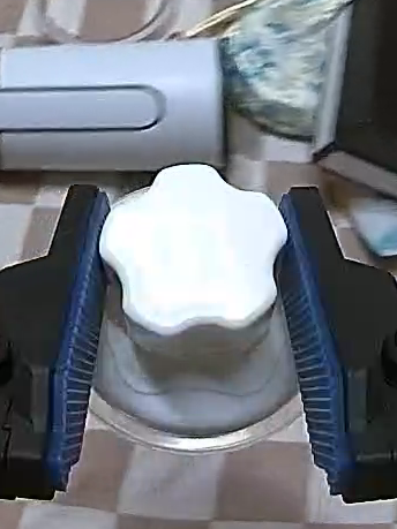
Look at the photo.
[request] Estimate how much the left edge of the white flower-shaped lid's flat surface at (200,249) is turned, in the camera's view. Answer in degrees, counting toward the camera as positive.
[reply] 7
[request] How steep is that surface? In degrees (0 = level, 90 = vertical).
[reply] 7°
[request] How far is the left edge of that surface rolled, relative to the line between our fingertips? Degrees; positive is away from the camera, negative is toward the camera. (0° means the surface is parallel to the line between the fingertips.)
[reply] -6
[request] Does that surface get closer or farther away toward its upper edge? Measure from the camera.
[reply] Farther away
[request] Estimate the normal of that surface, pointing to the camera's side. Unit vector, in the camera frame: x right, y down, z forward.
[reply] x=0.11, y=-0.40, z=-0.91
